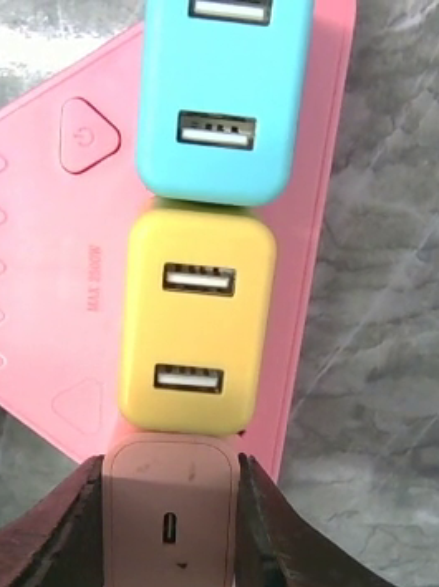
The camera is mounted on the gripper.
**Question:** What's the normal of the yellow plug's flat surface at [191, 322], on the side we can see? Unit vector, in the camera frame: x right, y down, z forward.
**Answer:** (-0.06, 0.16, -0.98)

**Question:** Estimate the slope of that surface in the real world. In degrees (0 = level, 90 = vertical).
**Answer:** 4 degrees

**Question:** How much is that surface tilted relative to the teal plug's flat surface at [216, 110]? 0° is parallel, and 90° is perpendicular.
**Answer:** 2 degrees

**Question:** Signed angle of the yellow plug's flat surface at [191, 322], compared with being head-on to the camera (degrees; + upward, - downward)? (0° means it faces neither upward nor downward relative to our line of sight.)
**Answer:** -12

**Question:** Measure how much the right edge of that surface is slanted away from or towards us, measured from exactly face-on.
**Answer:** 6 degrees towards us

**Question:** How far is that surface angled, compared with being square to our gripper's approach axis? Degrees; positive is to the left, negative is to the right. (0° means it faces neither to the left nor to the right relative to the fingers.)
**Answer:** 6

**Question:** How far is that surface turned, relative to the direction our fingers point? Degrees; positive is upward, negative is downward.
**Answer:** 32

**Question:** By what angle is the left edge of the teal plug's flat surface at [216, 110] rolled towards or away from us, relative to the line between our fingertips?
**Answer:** 4 degrees away from us

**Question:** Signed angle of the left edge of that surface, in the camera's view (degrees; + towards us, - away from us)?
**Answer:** -3

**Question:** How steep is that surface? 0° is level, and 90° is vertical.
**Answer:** 6 degrees

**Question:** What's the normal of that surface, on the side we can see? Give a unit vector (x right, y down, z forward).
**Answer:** (-0.05, 0.20, -0.98)

